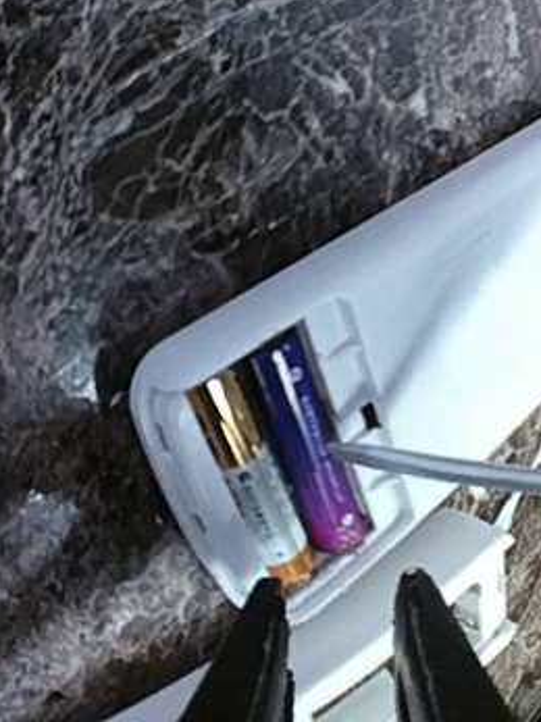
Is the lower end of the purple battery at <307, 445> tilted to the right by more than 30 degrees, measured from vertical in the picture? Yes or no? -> No
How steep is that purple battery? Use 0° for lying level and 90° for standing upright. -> 2 degrees
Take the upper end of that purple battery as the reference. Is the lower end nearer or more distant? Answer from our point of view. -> More distant
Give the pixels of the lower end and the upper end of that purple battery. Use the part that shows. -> <345, 554> and <271, 336>
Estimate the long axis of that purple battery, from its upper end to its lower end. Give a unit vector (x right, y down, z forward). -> x=0.29, y=0.87, z=0.40
